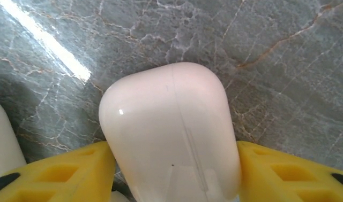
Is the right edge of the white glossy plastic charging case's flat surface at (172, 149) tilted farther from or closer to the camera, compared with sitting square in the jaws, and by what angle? 0 degrees
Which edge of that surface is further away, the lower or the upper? lower
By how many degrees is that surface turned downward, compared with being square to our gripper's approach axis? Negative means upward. -7
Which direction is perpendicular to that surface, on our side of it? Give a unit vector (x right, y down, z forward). x=-0.01, y=0.45, z=-0.89
